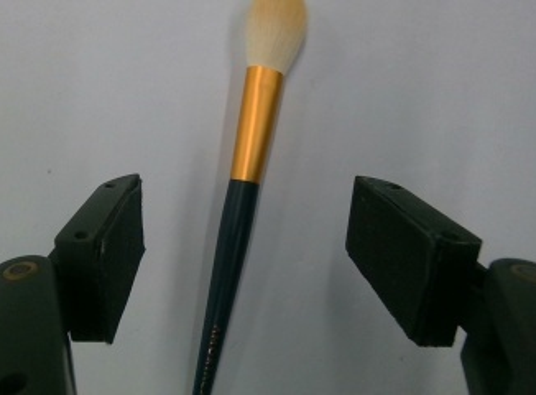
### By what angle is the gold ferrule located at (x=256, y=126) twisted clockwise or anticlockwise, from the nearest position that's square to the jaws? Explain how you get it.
Ends: upper (x=267, y=67); lower (x=245, y=181)
Axis, lower to upper (right, down, forward): (0.19, -0.98, 0.03)
Fingers: (-0.15, -0.32, 0.94)
Result: 11° clockwise

